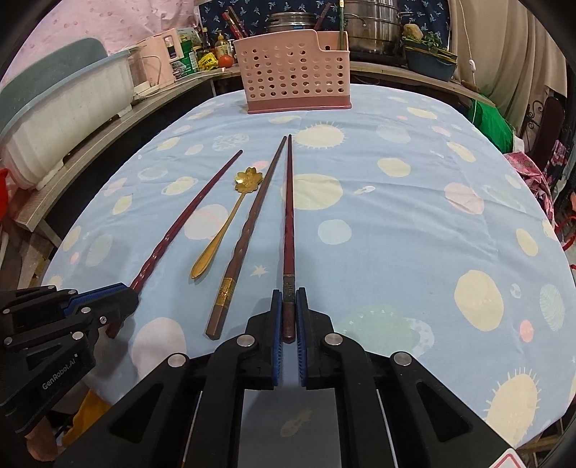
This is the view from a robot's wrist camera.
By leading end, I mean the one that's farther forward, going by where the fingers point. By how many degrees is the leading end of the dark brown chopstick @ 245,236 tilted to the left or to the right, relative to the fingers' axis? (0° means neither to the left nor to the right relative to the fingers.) 12 degrees right
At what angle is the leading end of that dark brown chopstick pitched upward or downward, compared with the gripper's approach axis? 37 degrees up
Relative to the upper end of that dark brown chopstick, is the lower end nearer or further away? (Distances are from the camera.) Nearer
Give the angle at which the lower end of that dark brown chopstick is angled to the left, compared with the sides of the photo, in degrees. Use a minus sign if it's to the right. 20
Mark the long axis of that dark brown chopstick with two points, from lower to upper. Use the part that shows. 211,339 and 285,136
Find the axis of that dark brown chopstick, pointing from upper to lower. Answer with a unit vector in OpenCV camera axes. [-0.17, 0.75, -0.64]
